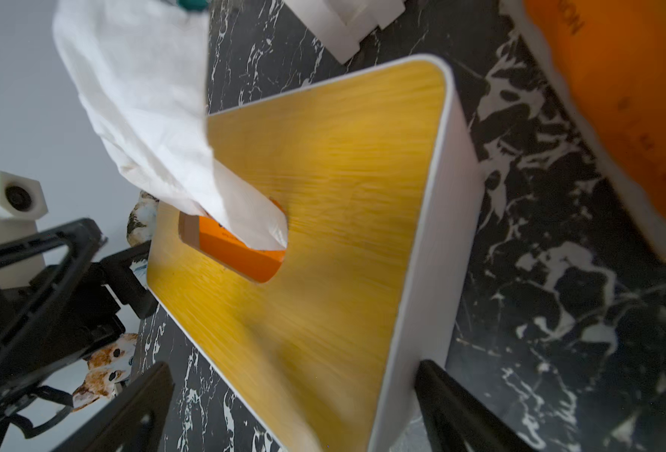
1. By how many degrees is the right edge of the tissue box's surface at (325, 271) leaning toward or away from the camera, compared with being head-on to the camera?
Toward by 36°.
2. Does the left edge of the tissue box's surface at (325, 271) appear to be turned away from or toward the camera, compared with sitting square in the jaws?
Away.
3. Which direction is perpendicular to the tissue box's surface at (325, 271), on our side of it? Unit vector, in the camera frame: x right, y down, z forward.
x=-0.56, y=-0.15, z=-0.82
